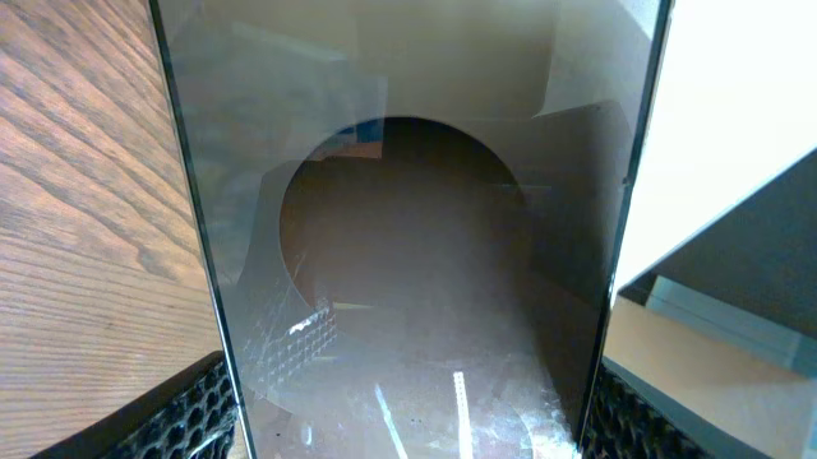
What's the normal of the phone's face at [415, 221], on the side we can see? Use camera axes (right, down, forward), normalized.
x=-0.05, y=0.35, z=-0.94

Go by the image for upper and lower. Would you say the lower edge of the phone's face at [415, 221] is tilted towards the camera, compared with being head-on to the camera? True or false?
false

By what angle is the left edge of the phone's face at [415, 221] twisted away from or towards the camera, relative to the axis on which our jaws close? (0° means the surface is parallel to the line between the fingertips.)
away by 2°

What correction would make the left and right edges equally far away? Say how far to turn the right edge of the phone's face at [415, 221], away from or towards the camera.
turn it away from the camera by 2°

